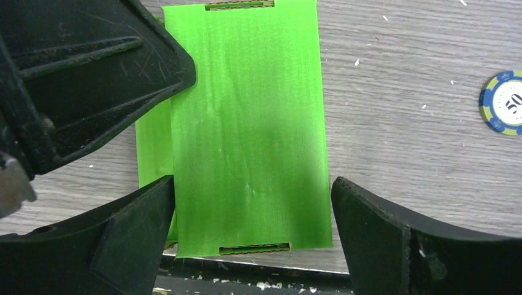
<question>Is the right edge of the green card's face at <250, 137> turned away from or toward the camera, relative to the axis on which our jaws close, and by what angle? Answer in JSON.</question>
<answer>{"direction": "away", "degrees": 1}</answer>
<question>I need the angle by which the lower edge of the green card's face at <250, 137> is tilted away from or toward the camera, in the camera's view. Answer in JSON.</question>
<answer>{"direction": "toward", "degrees": 4}</answer>
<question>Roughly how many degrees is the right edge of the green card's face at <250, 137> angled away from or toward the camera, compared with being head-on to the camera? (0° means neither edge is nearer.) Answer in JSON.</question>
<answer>{"direction": "none", "degrees": 0}</answer>
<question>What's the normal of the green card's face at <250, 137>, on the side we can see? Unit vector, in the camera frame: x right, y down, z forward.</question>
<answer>[0.04, -0.03, -1.00]</answer>
